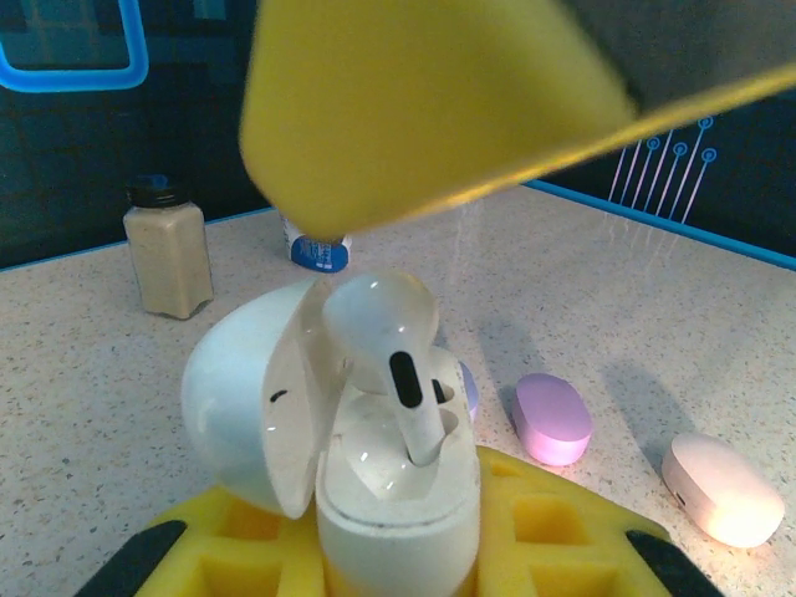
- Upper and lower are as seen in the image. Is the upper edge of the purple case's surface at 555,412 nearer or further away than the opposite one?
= further away
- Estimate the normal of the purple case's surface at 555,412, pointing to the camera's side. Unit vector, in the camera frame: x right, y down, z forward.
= x=-0.04, y=-0.85, z=-0.52
